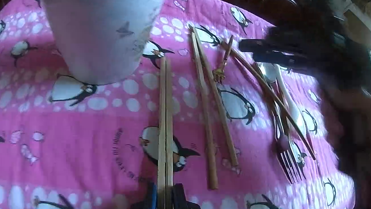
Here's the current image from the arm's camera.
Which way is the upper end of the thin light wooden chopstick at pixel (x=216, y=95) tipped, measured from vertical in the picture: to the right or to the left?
to the left
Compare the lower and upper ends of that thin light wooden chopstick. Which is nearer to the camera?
the lower end
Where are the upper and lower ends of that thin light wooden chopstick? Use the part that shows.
(x=191, y=27) and (x=234, y=166)
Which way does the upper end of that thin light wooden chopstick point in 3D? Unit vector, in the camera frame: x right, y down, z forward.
(-0.15, -0.83, 0.54)
